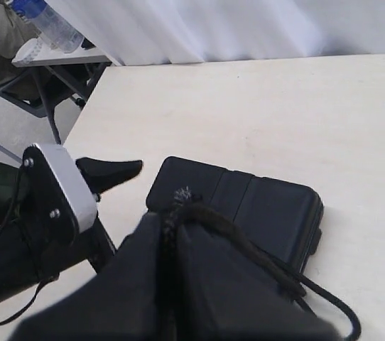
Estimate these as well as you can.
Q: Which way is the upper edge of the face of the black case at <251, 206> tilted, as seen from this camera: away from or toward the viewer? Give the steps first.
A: Normal (right, down, forward): x=-0.45, y=-0.45, z=-0.77
Result: away
